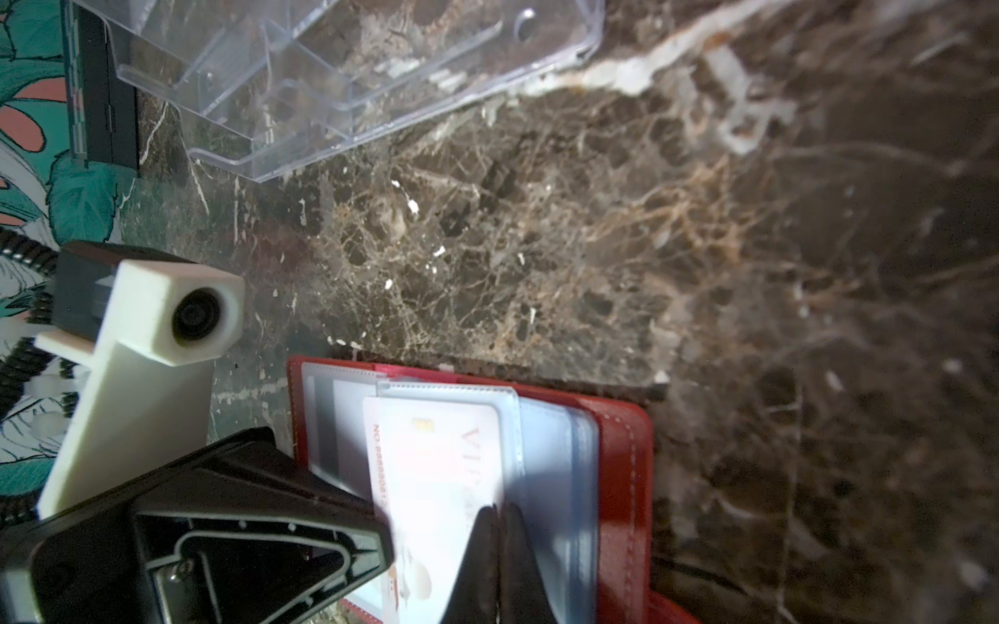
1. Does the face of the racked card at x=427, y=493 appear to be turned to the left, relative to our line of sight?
yep
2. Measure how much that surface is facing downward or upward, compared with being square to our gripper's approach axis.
19 degrees up
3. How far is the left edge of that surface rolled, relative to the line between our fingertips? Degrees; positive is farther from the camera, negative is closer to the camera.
31
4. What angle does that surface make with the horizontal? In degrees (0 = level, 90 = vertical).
6 degrees
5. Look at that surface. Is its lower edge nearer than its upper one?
nope
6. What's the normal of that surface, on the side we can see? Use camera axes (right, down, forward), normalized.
x=-0.50, y=0.09, z=-0.86
